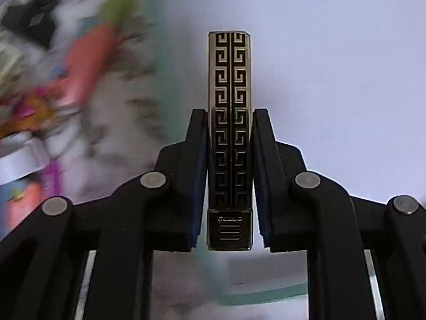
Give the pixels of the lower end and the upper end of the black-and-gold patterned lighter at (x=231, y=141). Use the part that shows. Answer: (x=231, y=251) and (x=231, y=30)
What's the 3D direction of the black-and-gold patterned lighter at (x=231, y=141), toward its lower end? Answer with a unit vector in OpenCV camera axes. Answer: (-0.01, 1.00, 0.05)
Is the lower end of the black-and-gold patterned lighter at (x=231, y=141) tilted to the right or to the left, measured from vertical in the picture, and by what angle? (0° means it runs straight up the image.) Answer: 0 deg
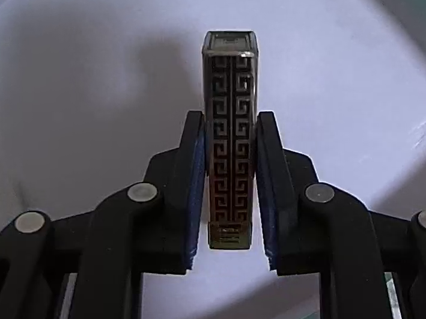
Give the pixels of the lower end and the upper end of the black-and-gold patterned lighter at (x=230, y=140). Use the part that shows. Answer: (x=231, y=250) and (x=230, y=30)
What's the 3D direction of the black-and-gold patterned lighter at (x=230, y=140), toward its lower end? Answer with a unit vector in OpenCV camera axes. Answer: (0.02, 0.88, 0.48)
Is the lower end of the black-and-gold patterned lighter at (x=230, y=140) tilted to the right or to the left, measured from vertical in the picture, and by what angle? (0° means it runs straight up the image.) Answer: 0 deg
